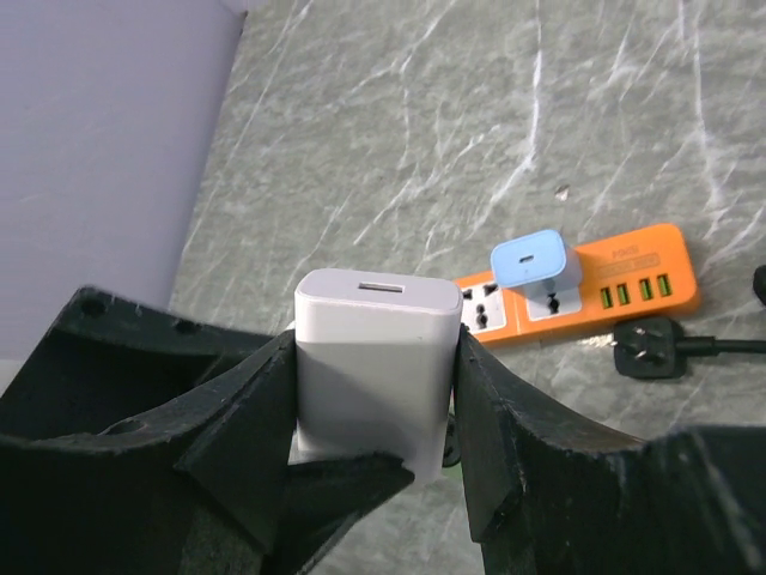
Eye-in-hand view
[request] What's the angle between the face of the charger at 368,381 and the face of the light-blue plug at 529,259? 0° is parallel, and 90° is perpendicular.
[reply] 43°
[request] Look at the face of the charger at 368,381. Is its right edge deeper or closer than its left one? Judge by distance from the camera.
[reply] Closer
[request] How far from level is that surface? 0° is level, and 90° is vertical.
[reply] 45°
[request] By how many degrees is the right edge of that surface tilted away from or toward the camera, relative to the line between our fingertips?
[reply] 5° toward the camera
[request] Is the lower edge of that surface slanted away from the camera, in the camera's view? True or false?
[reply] True
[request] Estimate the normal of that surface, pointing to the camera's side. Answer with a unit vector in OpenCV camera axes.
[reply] (-0.11, 0.36, -0.93)
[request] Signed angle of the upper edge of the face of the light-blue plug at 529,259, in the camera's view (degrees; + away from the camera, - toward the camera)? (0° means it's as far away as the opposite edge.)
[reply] 15
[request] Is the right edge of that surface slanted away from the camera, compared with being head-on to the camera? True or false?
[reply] False
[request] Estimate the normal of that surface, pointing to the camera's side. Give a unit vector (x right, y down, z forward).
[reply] (-0.58, -0.19, -0.79)
